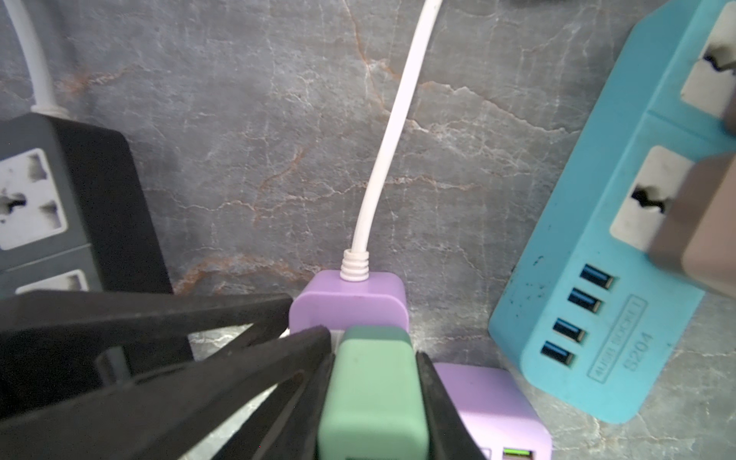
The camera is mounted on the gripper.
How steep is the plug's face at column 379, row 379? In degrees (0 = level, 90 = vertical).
89°
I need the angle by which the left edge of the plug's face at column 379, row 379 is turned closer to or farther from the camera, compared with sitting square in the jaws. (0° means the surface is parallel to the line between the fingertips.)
3° closer
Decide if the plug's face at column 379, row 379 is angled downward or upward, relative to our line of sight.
up
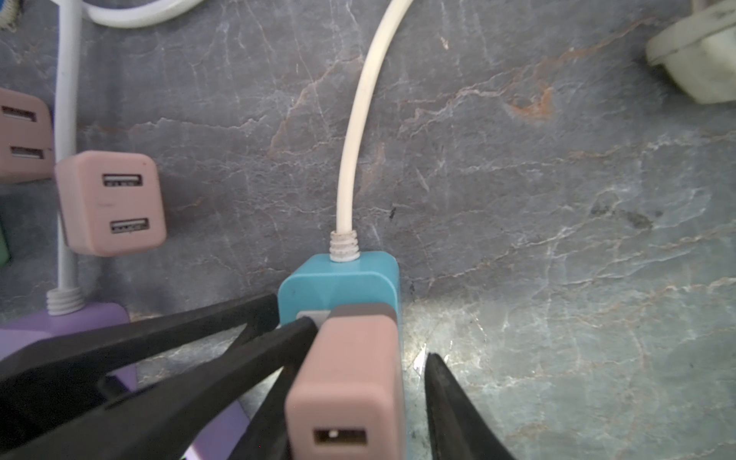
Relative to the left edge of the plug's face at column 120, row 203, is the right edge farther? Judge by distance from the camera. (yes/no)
yes
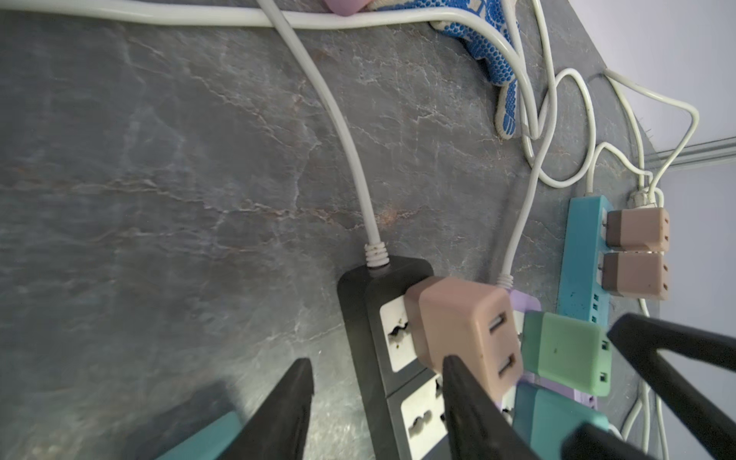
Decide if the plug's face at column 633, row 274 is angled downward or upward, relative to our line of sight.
up
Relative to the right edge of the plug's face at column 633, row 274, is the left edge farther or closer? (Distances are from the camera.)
farther
